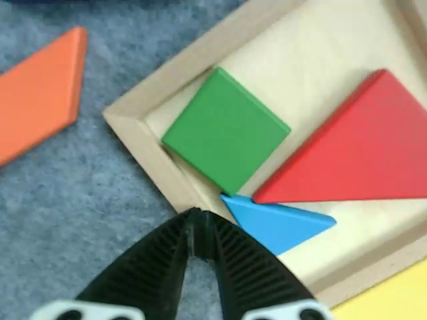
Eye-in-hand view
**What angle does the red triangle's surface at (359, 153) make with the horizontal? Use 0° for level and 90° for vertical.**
2 degrees.

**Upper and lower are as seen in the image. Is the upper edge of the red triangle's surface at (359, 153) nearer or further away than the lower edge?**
Nearer.

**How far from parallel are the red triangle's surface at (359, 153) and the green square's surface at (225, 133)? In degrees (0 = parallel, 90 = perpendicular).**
1 degree.

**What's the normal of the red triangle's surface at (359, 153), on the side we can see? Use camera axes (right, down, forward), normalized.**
x=-0.04, y=0.26, z=-0.97

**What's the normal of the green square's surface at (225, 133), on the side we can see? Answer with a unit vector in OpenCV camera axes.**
x=-0.04, y=0.24, z=-0.97

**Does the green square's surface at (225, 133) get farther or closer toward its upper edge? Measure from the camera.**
Closer.

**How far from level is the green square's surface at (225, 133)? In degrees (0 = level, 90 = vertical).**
1 degree.

